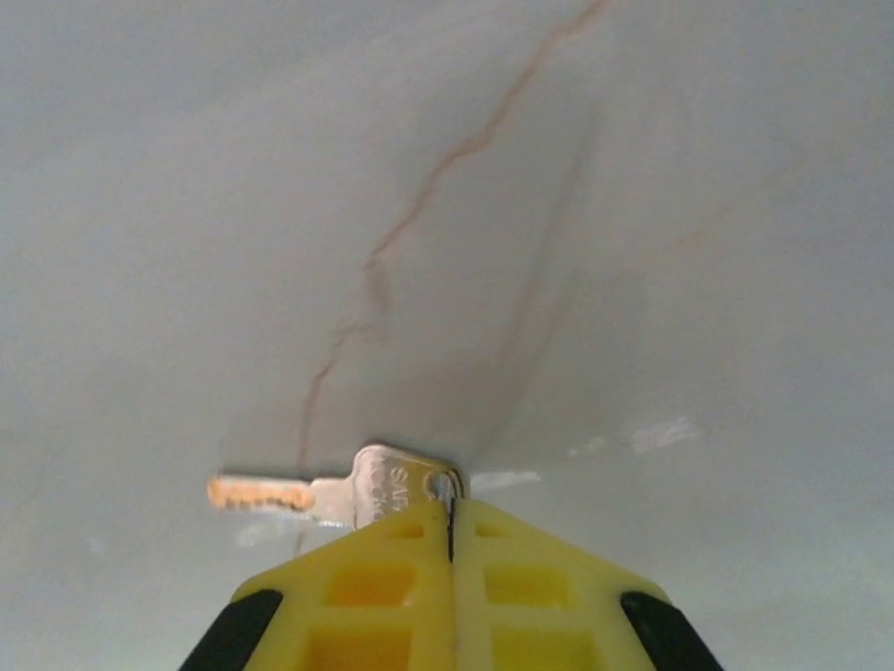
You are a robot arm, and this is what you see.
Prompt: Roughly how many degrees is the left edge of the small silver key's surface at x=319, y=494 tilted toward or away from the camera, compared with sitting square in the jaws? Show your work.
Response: Normal (right, down, forward): (-0.12, 0.36, -0.92)
Line between the fingertips: (1.00, 0.01, 0.00)
Result: away from the camera by 7 degrees

